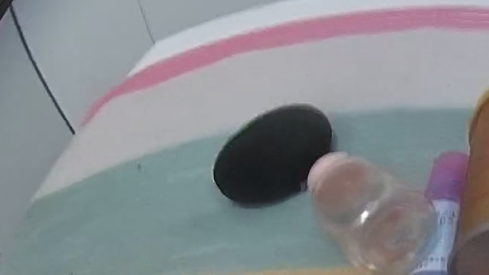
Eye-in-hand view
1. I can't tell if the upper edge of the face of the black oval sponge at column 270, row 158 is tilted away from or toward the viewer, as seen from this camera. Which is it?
away
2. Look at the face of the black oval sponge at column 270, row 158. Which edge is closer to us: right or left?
right
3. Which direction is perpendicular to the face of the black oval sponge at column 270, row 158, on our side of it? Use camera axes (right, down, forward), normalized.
[-0.42, -0.69, -0.59]
